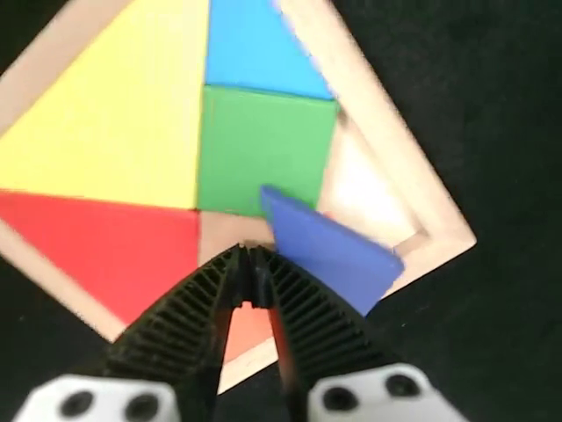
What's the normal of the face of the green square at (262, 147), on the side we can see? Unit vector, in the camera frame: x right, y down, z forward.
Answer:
(0.00, 0.42, -0.91)
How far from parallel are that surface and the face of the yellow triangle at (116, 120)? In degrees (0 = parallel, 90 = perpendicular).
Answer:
1 degree.
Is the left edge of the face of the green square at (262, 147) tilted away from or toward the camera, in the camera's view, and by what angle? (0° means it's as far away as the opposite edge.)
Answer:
Away from the camera by 3 degrees.
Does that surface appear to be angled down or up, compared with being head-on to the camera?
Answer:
Down.
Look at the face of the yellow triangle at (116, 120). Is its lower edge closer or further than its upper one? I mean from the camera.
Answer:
Further.
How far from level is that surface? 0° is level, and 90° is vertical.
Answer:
1 degree.
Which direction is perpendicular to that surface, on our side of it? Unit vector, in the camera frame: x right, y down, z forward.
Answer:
(0.01, 0.43, -0.90)
